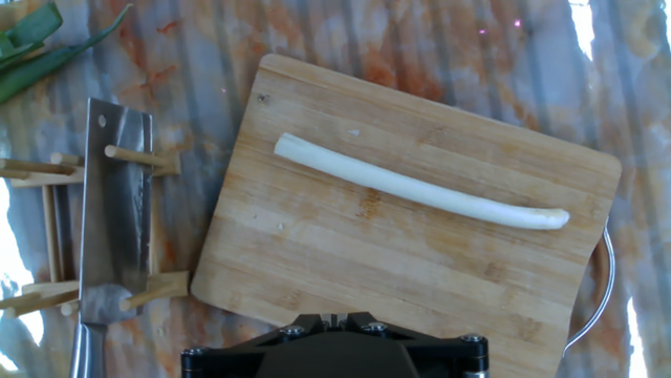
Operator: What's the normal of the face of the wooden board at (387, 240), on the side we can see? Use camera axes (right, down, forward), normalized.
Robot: (-0.06, -0.01, -1.00)
